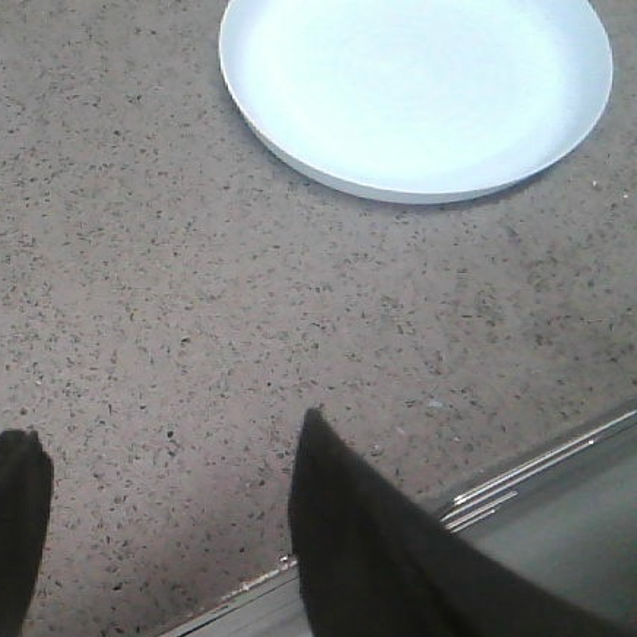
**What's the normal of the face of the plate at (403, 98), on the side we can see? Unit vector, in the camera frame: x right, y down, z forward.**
(0.12, -0.47, -0.88)

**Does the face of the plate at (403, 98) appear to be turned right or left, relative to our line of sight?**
Right.

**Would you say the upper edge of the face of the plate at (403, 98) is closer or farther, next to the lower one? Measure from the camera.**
Farther.

